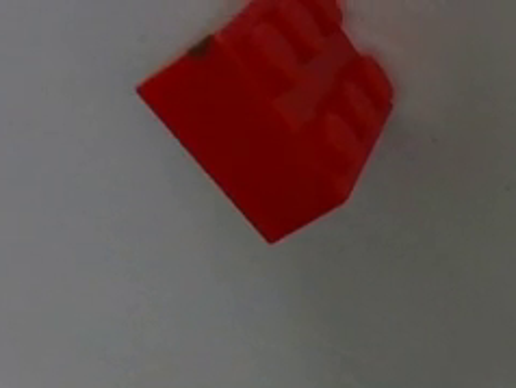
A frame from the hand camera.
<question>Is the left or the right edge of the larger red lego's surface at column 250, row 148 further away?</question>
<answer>Left</answer>
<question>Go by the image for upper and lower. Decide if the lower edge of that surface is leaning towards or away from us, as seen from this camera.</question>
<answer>Away</answer>
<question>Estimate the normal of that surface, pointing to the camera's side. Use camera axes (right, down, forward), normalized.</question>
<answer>x=-0.21, y=0.41, z=-0.88</answer>
